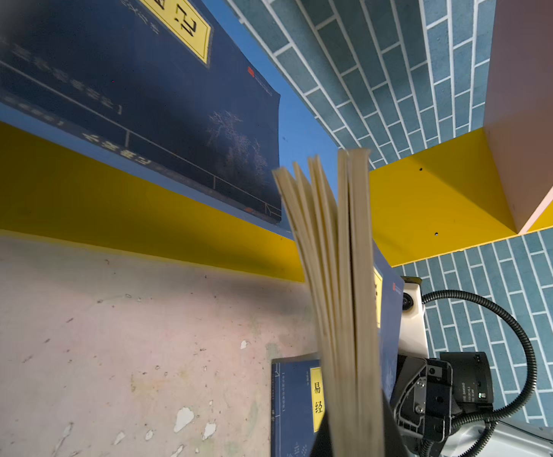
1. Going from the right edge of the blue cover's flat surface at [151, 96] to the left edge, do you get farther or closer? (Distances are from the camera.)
closer
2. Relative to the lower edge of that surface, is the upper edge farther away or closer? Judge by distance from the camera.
farther away
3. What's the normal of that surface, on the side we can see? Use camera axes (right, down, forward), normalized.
(0.77, -0.21, -0.61)
